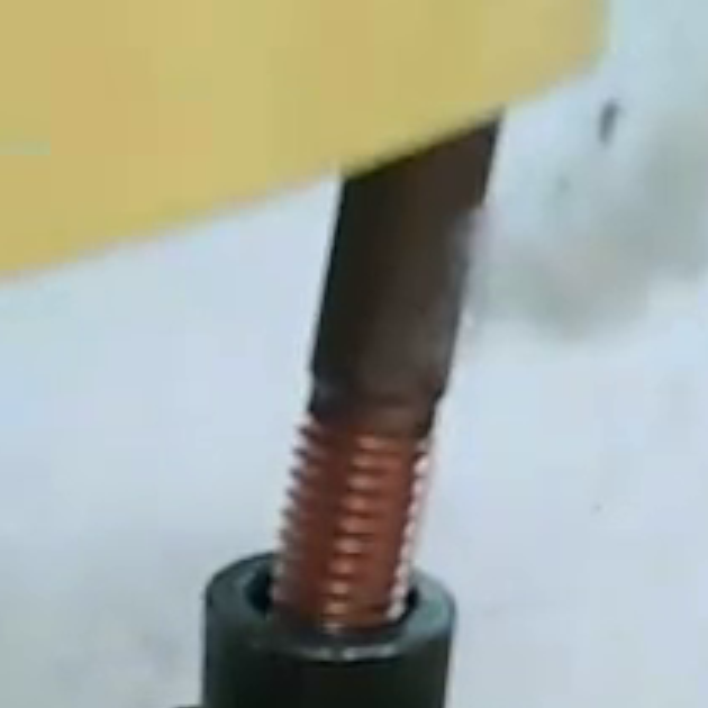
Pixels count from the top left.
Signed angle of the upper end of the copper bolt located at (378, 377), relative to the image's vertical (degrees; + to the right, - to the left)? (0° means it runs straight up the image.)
11
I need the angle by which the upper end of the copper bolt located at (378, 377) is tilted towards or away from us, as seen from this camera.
17 deg towards us
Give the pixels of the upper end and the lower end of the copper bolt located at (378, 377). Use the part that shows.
(429, 112) and (329, 632)
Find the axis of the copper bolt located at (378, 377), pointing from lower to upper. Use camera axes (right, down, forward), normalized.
x=0.18, y=-0.95, z=-0.27
